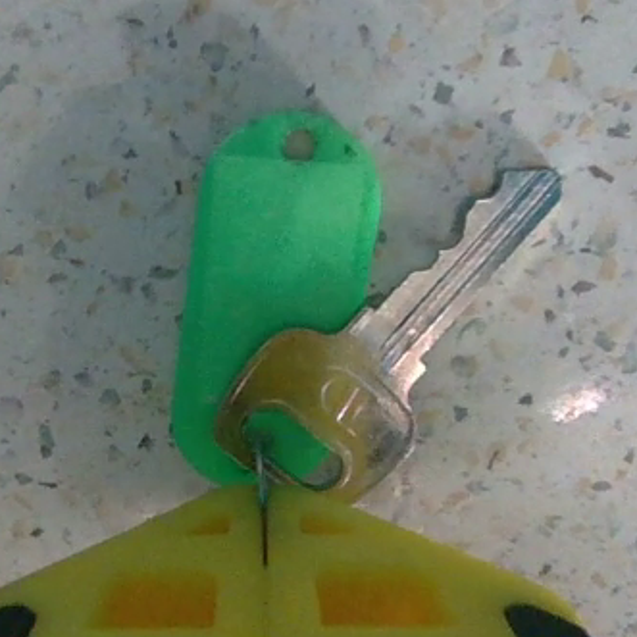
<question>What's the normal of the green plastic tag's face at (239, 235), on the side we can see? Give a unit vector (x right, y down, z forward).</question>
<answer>(0.01, 0.29, -0.96)</answer>
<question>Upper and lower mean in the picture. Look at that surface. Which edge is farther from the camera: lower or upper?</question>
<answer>lower</answer>
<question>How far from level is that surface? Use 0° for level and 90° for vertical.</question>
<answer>5°</answer>
